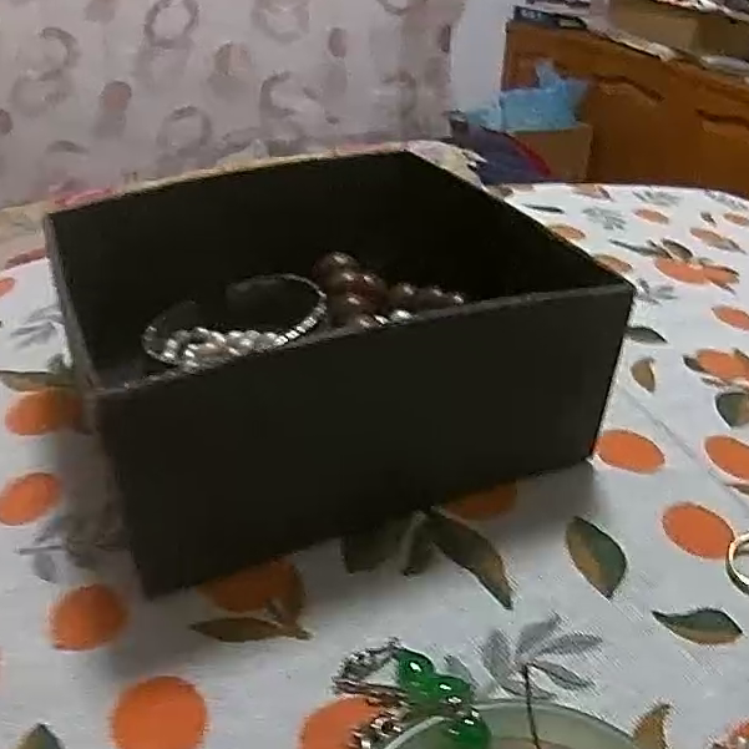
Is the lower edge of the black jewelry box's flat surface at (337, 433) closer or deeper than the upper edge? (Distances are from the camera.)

deeper

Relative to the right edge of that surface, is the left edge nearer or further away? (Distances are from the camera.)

nearer

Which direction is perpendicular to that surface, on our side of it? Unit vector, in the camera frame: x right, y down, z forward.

(0.42, 0.50, -0.75)

